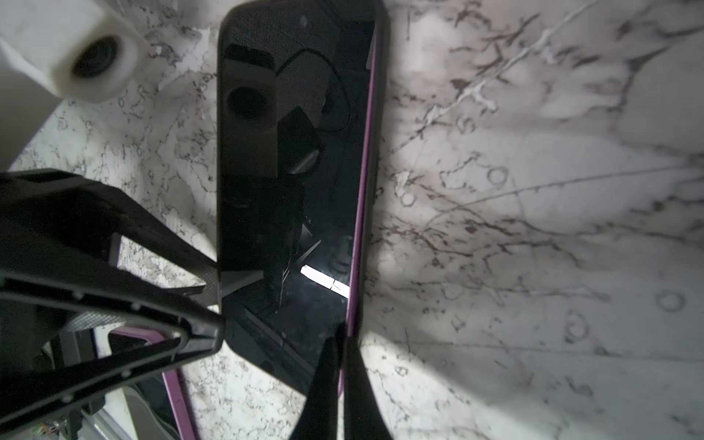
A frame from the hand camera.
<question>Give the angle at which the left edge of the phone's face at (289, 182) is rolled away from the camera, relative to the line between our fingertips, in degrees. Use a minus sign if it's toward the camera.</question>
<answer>23</answer>
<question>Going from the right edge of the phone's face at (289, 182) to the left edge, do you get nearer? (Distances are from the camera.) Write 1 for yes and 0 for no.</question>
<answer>0</answer>
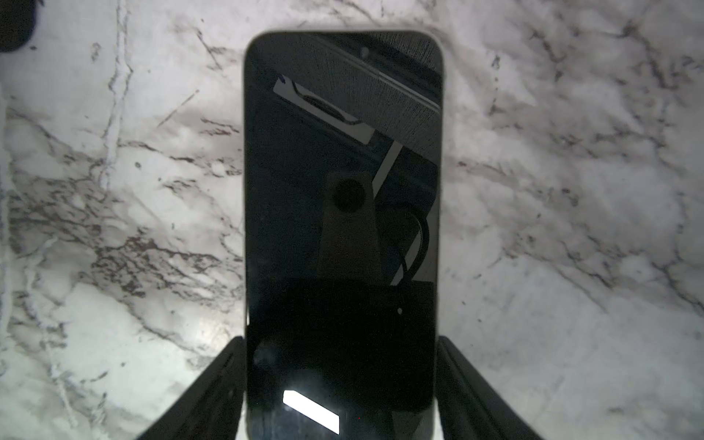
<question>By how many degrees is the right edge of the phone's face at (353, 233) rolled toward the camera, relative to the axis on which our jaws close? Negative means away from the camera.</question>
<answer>2</answer>
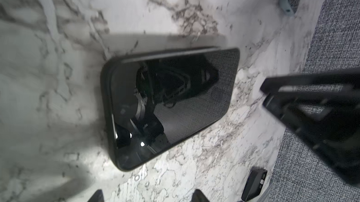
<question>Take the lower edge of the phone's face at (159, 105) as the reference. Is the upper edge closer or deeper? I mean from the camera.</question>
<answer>closer</answer>
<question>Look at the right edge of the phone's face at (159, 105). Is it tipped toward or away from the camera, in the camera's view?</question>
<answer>away from the camera</answer>
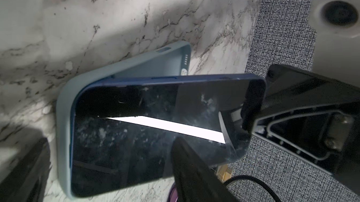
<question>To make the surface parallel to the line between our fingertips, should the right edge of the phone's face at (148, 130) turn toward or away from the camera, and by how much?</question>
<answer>turn it 20 degrees toward the camera</answer>
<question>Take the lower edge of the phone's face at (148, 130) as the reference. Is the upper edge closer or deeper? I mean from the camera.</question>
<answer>closer</answer>
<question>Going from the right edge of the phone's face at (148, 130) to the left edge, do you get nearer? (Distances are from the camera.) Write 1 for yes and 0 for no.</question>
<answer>1</answer>
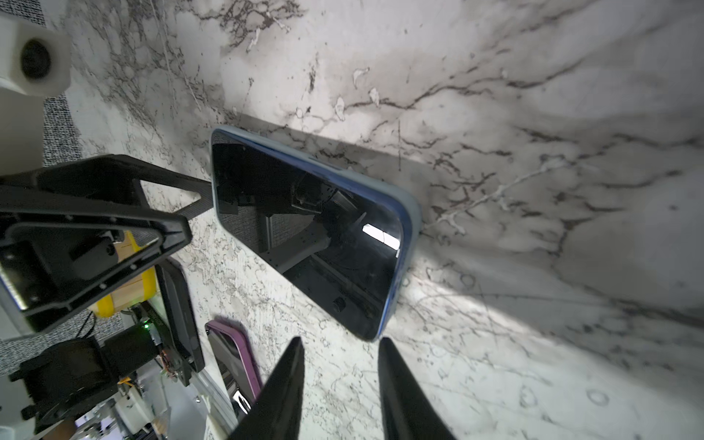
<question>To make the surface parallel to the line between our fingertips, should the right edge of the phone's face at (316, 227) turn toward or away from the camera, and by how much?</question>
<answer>turn it 37 degrees away from the camera</answer>
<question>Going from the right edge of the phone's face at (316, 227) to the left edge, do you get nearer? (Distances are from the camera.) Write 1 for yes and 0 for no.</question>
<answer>0</answer>
